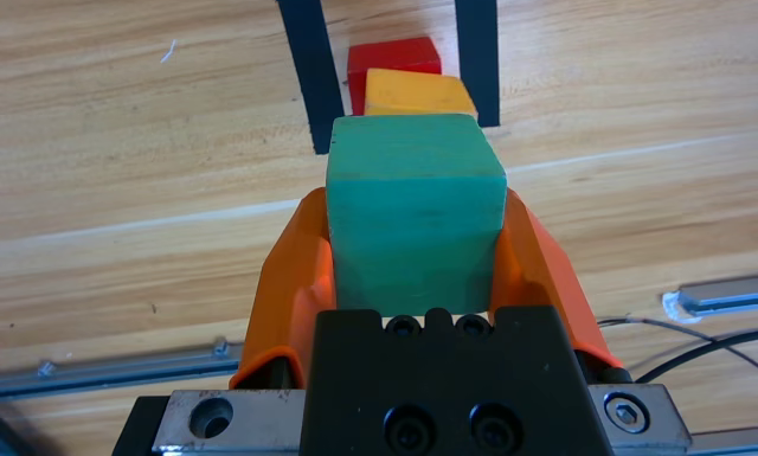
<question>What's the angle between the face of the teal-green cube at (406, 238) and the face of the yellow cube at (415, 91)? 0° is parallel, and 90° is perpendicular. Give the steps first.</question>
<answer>Normal (right, down, forward): (0.02, 0.56, -0.83)
Other normal: (0.08, -0.75, -0.66)
Result: 83°</answer>
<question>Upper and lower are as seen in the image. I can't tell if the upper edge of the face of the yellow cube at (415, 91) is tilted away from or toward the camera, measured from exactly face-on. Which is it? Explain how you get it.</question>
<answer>Normal (right, down, forward): (0.08, -0.75, -0.66)
Result: away from the camera</answer>
